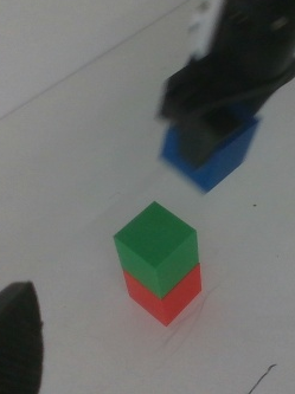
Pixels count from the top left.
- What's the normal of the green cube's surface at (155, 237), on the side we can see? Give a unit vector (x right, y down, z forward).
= x=-0.11, y=-0.59, z=-0.80
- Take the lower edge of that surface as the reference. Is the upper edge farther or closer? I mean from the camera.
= farther
